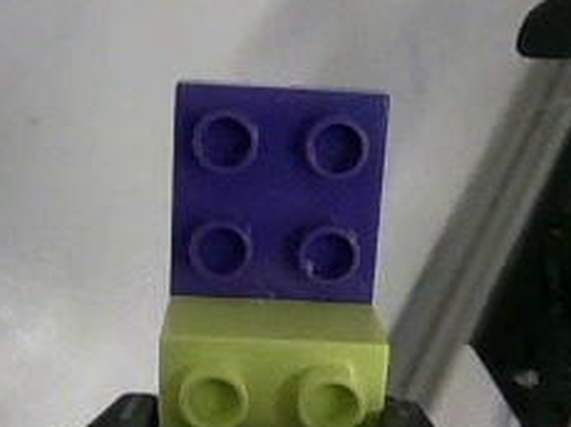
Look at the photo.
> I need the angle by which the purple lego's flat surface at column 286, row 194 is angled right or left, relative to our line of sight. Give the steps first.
Normal (right, down, forward): (0.13, 0.16, -0.98)
Result: 7° right
